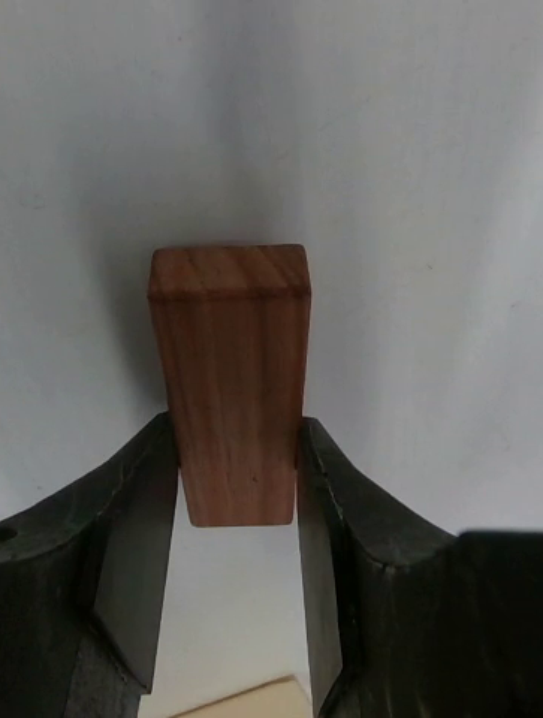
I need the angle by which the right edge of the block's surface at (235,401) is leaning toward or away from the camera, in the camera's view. Toward by 4 degrees.
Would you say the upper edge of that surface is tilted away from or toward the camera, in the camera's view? Toward.
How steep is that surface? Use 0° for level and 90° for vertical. 16 degrees.
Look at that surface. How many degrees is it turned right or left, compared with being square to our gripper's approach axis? 0 degrees.
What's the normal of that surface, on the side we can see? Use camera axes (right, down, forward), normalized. [0.00, 0.72, -0.69]
